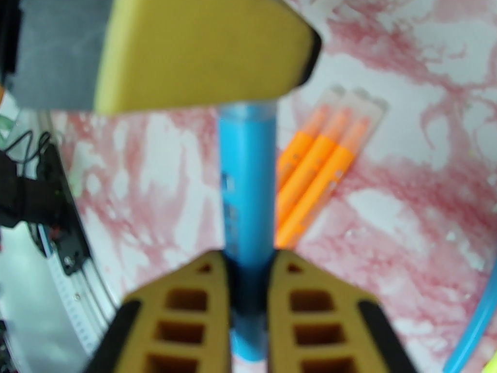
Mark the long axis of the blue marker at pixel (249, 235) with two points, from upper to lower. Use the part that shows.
(250, 102) and (249, 361)

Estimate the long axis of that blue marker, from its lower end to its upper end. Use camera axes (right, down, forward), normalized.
(0.01, -0.95, -0.32)

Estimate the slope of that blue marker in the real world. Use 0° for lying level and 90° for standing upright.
22 degrees.

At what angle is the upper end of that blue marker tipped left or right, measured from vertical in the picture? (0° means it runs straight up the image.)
0 degrees.

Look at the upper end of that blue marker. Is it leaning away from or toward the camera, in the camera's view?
Toward.

